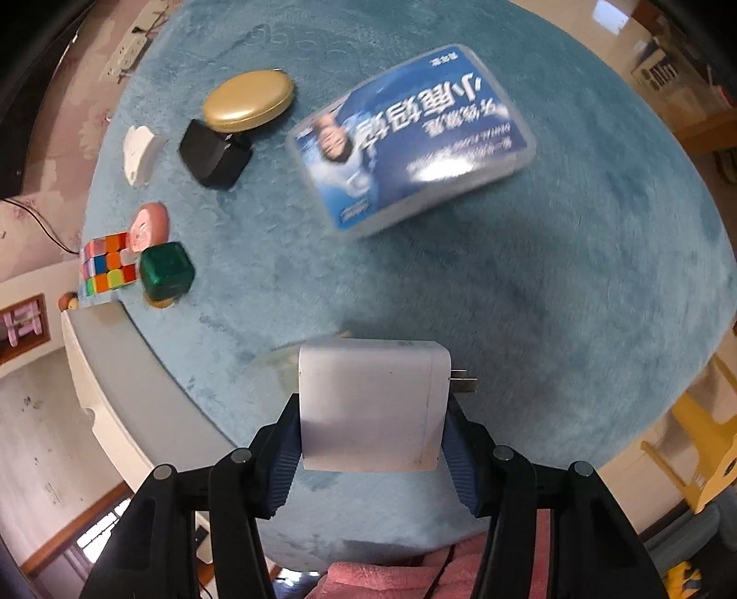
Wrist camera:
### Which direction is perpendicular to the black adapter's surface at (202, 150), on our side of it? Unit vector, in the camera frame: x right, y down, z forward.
x=-0.34, y=0.21, z=-0.92

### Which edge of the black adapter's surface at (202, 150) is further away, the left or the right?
Left

